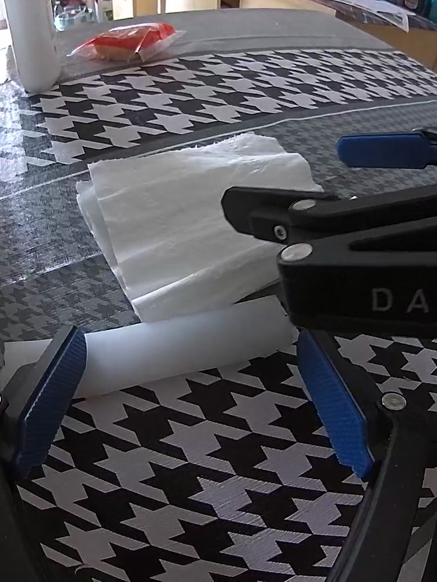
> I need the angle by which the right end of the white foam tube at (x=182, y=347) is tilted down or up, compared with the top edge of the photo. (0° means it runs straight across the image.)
14° up.
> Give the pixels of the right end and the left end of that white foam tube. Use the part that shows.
(x=292, y=316) and (x=70, y=370)
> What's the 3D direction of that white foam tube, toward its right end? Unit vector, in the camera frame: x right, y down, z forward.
x=0.95, y=-0.23, z=0.23
